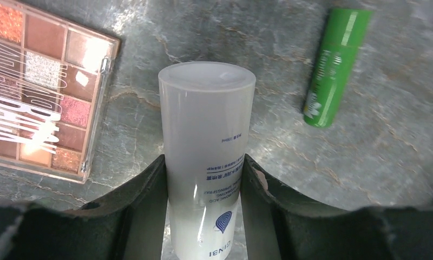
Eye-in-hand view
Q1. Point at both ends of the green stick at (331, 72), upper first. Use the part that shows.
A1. (351, 8) and (314, 126)

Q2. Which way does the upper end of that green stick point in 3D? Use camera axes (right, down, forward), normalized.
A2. (0.08, -0.88, -0.48)

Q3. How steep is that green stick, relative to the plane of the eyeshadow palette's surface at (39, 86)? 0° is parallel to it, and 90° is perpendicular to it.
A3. 1 deg

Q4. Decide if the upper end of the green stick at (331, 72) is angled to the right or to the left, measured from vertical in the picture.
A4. to the right

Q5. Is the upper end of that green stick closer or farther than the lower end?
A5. closer

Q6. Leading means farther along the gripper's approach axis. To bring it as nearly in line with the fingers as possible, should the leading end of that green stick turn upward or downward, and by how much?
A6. turn it downward by 68 deg

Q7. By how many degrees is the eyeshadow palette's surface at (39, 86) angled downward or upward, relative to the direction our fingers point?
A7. upward by 22 deg

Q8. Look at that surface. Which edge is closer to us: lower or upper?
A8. the upper edge

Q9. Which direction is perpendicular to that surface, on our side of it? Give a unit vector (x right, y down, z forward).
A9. (0.14, 0.47, -0.87)

